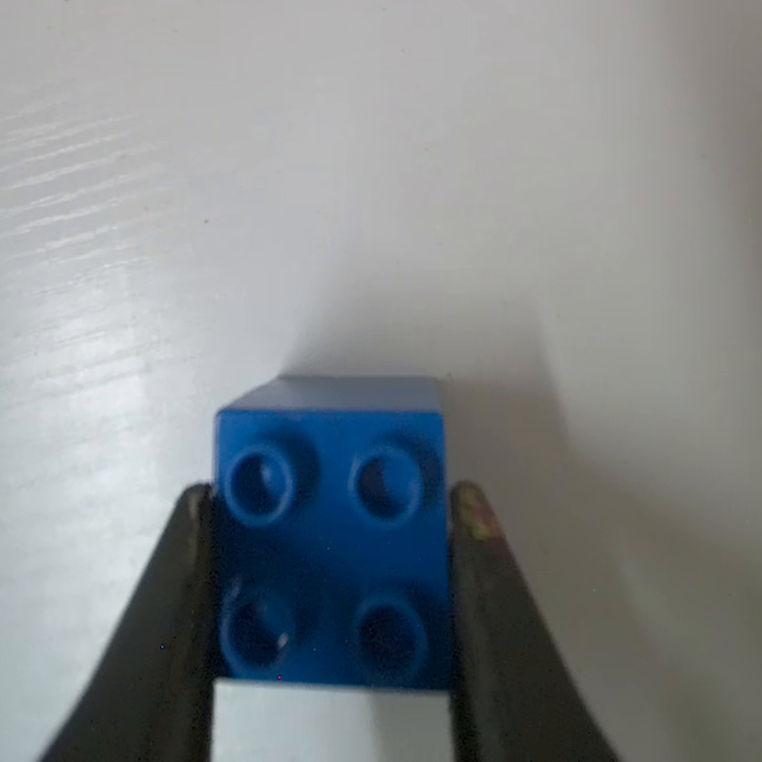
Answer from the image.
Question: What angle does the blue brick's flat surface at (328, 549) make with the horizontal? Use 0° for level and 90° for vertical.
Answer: 2°

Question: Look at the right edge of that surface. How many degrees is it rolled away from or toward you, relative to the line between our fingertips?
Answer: toward me by 4°

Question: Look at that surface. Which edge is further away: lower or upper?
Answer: the lower edge

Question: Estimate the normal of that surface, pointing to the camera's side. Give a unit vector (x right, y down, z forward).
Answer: [0.00, 0.09, -1.00]

